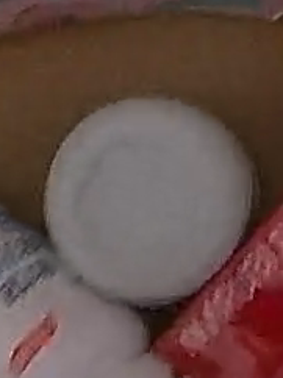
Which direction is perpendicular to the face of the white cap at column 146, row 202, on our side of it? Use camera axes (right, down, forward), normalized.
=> (-0.22, 0.05, -0.98)
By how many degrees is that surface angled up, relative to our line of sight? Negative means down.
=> -4
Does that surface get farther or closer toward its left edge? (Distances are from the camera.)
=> Farther
